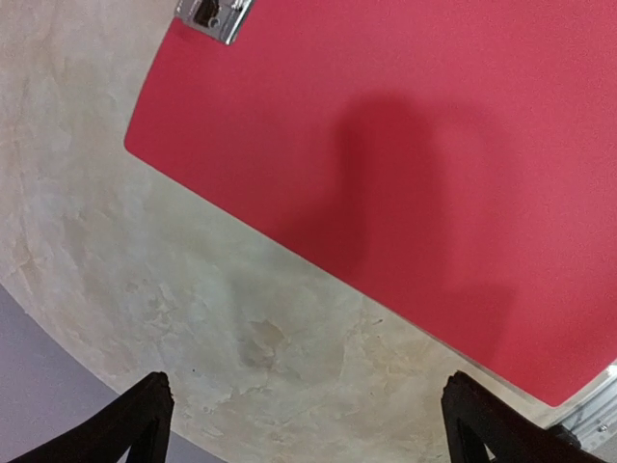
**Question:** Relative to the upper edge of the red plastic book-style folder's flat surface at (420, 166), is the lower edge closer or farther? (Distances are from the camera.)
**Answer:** Farther.

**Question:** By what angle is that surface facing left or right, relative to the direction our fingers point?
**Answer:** 10° left.

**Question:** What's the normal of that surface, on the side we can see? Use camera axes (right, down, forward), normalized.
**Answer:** (-0.18, 0.39, -0.90)

